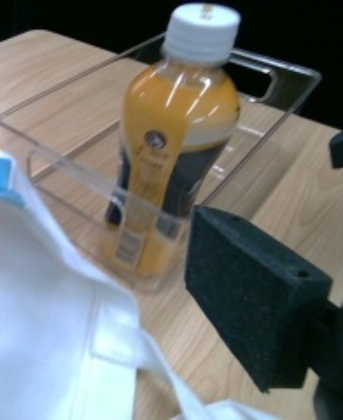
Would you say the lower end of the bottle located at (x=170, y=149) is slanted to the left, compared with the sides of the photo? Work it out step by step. Ends: lower (x=135, y=273); upper (x=209, y=4)
Result: yes
